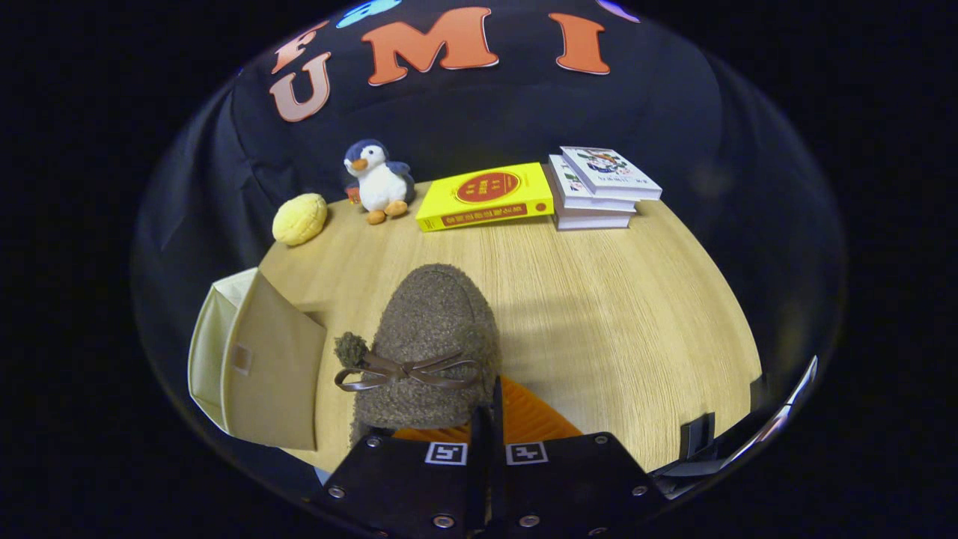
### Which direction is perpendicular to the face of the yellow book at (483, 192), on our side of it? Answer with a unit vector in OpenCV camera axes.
(-0.25, -0.61, -0.75)

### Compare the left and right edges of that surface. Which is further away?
The left edge.

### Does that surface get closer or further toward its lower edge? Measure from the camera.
Closer.

